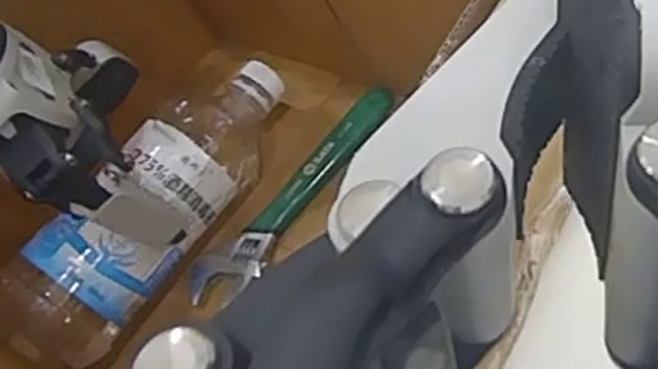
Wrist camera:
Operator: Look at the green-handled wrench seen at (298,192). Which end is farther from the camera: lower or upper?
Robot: The upper end
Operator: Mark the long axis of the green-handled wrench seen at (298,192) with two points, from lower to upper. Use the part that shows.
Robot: (199,307) and (387,90)
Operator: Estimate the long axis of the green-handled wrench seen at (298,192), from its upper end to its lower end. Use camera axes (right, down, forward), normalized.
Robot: x=-0.62, y=0.76, z=-0.21
